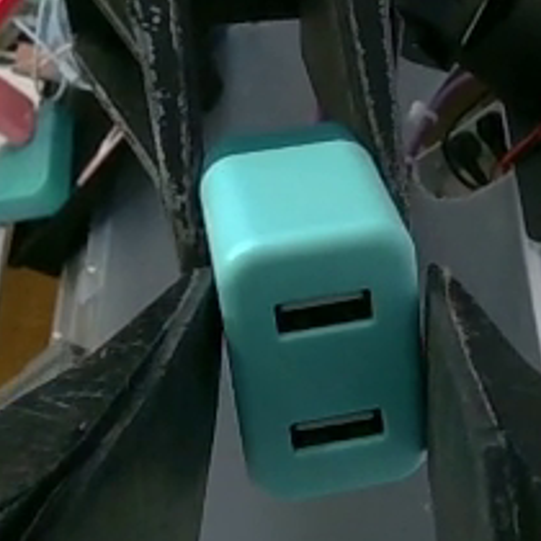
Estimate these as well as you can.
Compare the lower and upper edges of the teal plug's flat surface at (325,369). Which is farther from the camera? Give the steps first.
Normal (right, down, forward): (0.05, 0.38, -0.92)
Result: the lower edge
